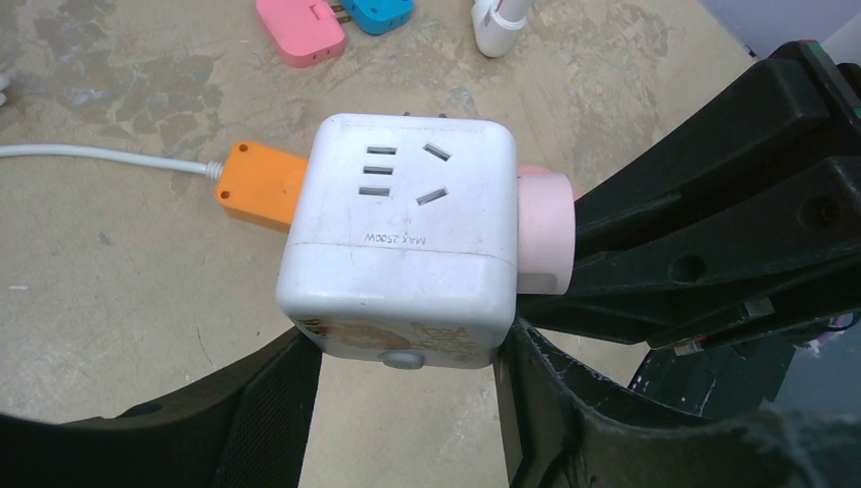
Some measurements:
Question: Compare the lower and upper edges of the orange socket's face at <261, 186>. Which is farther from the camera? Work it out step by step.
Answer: Normal (right, down, forward): [0.26, -0.22, -0.94]
Result: The upper edge.

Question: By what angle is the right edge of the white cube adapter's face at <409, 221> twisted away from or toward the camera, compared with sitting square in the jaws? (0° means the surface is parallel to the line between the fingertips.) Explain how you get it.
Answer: Normal (right, down, forward): [0.01, -0.49, -0.87]
Line between the fingertips: [1.00, 0.01, 0.00]
Result: 0 degrees.

